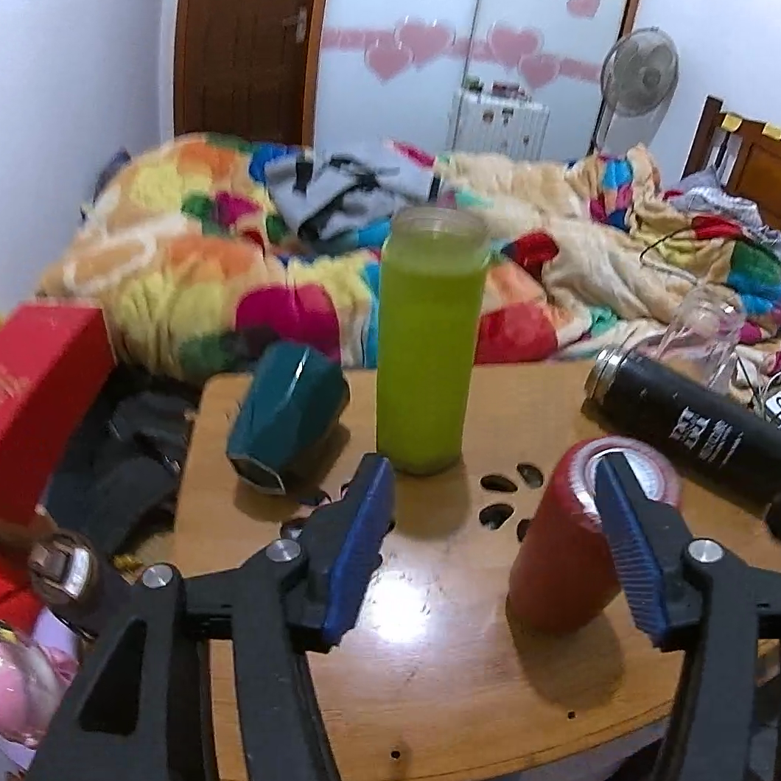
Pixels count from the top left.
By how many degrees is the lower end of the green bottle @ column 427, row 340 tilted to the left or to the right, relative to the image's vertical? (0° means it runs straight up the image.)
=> 6° left.
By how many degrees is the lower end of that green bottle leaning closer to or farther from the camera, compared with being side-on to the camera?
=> 37° farther.
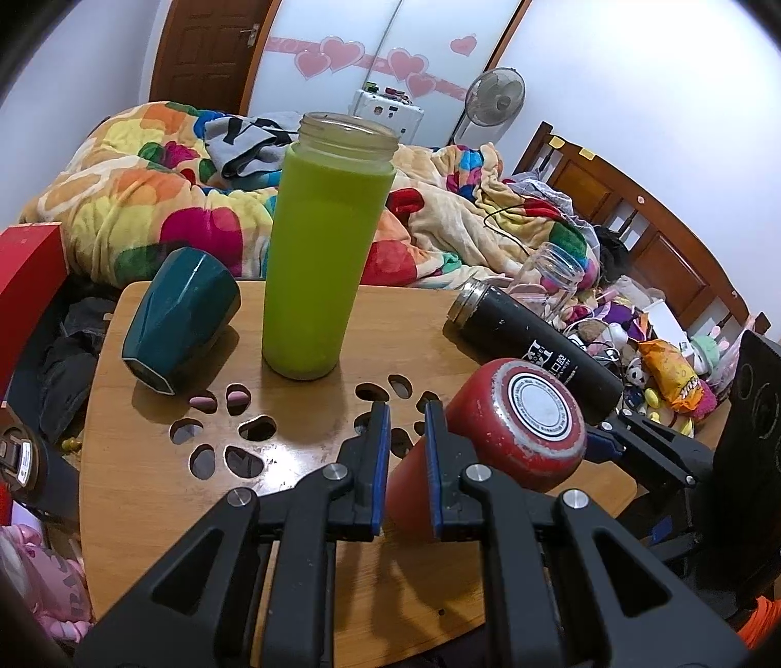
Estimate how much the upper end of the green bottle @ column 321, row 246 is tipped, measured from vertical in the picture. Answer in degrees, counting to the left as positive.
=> -13
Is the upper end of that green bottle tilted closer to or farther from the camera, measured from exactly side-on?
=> Closer.
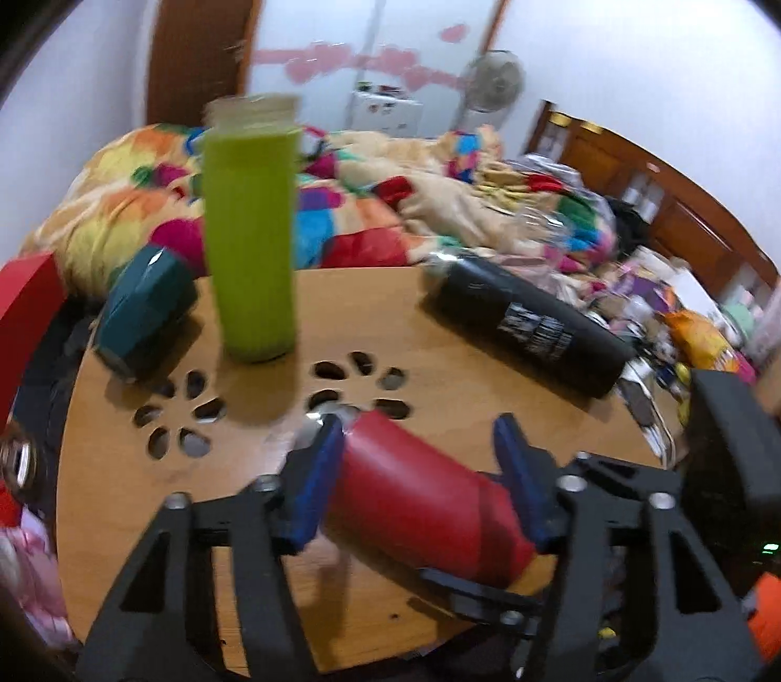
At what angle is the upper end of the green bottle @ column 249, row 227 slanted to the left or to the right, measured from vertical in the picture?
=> 3° left.
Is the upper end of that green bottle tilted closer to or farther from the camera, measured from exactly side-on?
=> Closer.
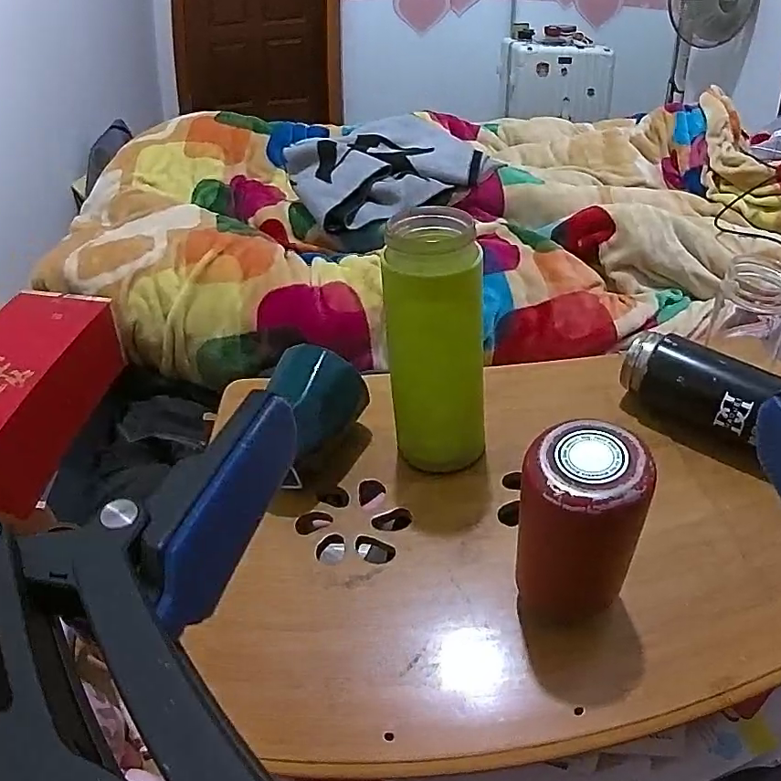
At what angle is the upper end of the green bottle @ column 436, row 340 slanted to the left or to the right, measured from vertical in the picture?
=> 1° left.
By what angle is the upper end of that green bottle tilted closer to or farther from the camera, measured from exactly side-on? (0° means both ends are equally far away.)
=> 35° closer.
